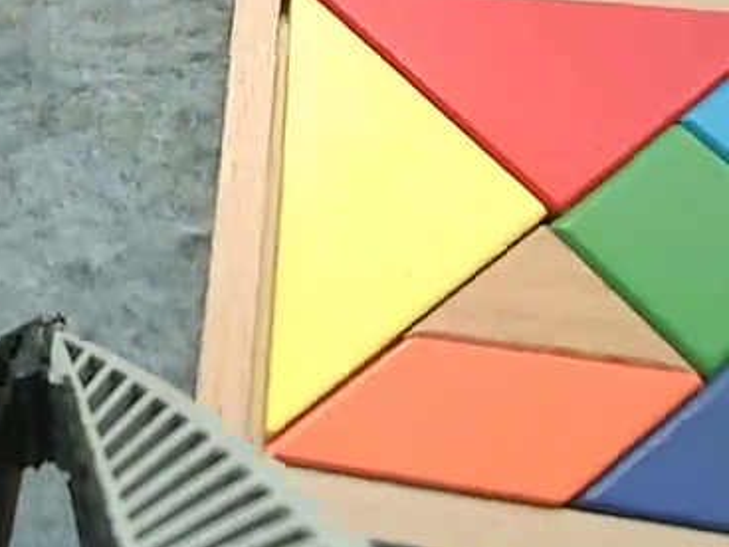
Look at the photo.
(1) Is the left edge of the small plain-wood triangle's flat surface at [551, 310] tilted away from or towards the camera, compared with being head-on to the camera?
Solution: Towards the camera.
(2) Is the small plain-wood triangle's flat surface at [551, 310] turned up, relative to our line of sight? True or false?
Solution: True.
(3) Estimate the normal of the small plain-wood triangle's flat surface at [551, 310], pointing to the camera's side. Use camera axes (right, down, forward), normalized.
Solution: x=0.18, y=-0.33, z=-0.93
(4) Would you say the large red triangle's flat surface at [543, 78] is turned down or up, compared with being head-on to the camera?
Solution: Up.
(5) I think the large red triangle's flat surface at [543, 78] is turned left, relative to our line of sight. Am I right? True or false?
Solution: False.
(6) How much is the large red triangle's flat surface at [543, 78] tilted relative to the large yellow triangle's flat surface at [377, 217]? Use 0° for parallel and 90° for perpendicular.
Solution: 2 degrees.
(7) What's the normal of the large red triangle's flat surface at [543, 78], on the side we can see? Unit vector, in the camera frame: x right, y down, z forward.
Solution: x=0.18, y=-0.36, z=-0.92
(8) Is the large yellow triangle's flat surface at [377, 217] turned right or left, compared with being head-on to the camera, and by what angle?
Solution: Right by 10 degrees.
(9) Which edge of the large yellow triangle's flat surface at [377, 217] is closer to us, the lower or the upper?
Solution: The lower edge.
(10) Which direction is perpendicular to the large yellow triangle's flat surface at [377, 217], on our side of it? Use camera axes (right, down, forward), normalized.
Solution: x=0.16, y=-0.34, z=-0.93
